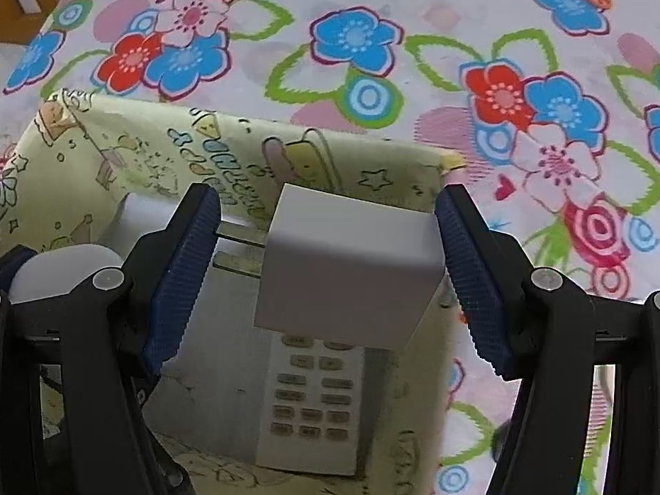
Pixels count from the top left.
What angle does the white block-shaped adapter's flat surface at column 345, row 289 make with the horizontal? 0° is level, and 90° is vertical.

61 degrees

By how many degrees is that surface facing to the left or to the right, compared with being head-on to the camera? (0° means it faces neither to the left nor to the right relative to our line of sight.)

to the left by 3 degrees

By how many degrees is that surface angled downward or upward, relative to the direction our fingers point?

downward by 5 degrees

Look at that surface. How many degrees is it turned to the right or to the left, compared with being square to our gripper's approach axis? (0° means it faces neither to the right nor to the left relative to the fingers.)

to the left by 4 degrees

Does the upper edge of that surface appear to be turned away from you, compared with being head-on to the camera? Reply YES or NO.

NO

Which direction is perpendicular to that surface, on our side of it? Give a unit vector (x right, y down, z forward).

x=-0.07, y=0.66, z=-0.75

